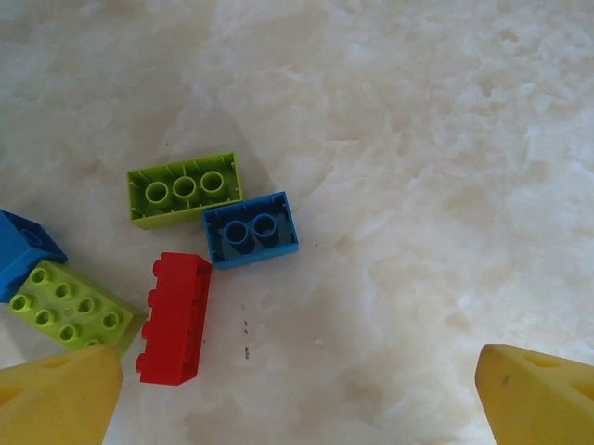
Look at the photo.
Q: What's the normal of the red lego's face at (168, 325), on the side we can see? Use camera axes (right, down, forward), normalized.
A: (0.00, -0.27, -0.96)
